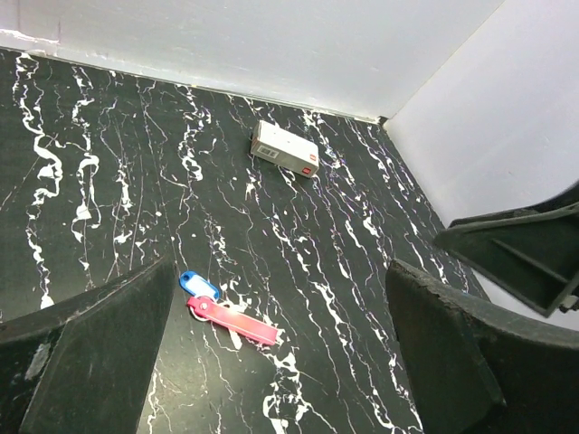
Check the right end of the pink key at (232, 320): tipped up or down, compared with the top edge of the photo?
down
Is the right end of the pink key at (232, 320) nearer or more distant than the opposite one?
more distant
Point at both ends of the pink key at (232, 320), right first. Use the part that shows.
(276, 339) and (188, 300)
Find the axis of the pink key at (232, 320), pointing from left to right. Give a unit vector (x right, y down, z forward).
(0.88, 0.45, 0.18)
